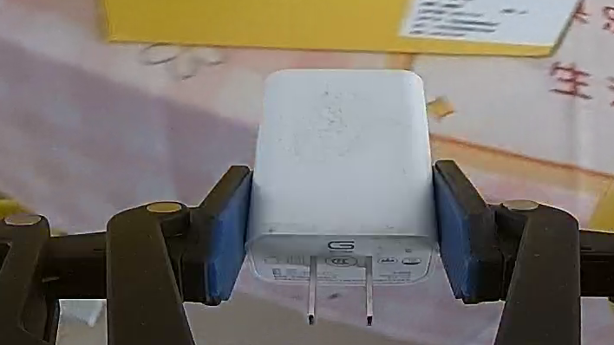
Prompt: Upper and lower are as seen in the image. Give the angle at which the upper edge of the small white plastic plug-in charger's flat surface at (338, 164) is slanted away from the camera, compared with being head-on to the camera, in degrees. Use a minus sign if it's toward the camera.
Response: 28

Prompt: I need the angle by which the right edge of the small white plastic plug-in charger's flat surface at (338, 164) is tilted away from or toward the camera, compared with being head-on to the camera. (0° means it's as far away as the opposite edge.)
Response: 2 deg toward the camera.

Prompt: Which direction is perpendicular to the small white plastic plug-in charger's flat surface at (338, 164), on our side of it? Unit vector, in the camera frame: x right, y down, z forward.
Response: [-0.07, -0.46, -0.88]

